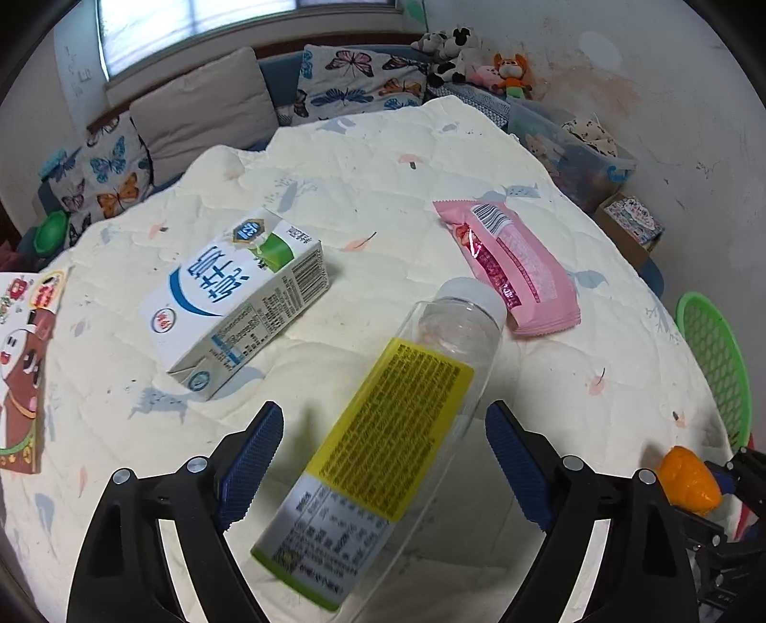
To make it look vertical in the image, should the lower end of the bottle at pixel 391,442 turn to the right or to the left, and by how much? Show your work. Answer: Ends: lower 288,588; upper 481,282
Result: Turn it right by 32 degrees.
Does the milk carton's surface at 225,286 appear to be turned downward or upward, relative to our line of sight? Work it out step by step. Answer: Normal (right, down, forward): [0.00, -0.55, -0.83]
Result: Up.
